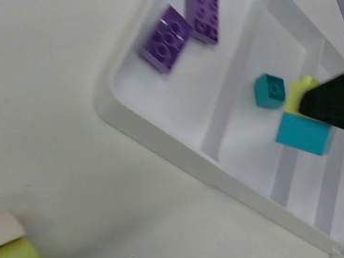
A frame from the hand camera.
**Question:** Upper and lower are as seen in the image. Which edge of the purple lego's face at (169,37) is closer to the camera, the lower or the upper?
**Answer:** the lower edge

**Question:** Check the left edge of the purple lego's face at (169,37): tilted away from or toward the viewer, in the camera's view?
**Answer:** toward the viewer

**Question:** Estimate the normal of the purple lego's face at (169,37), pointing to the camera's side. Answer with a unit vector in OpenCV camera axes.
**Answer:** (0.45, -0.31, -0.84)

